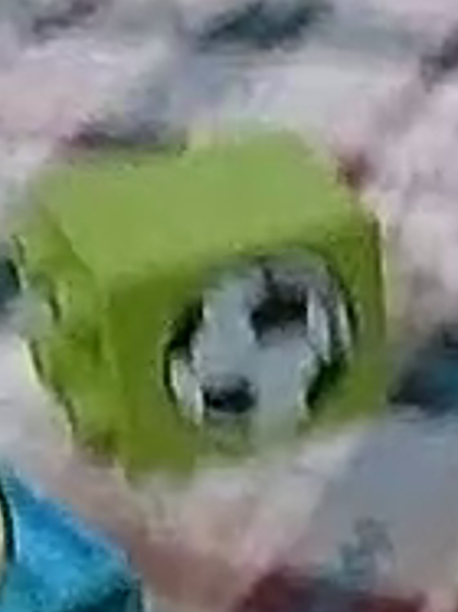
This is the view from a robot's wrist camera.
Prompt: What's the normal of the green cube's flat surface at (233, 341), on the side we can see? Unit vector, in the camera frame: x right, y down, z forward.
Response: (0.35, 0.44, -0.83)

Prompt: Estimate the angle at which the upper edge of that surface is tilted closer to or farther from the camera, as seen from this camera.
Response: closer by 29°

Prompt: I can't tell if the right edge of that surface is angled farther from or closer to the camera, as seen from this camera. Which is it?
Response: farther

